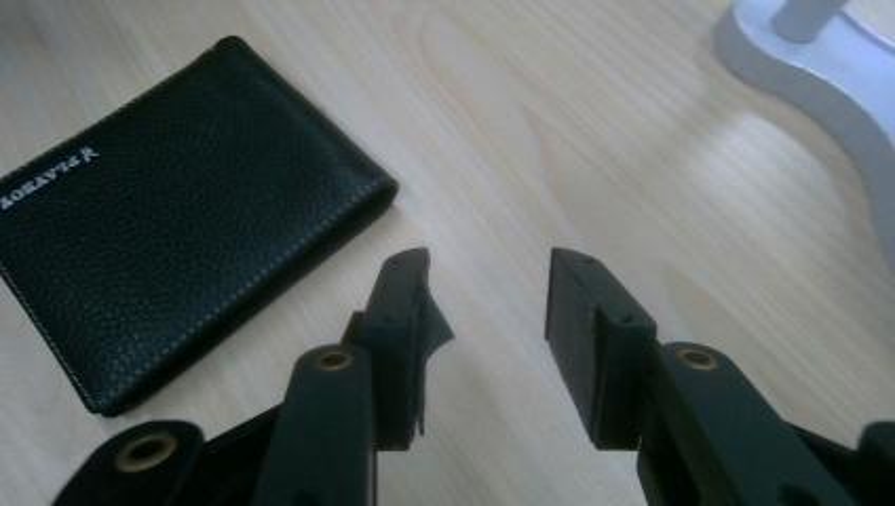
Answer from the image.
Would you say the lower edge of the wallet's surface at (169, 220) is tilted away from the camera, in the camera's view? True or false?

false

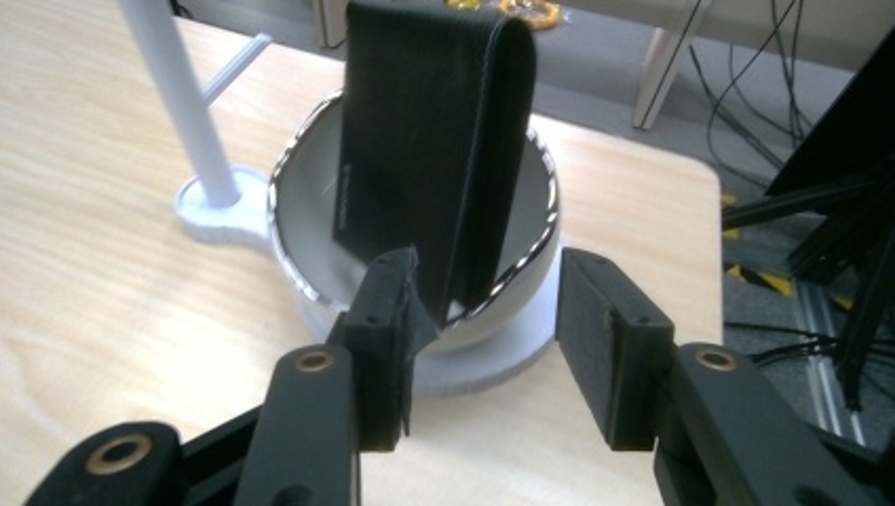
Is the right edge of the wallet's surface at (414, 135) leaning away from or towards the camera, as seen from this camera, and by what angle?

47° towards

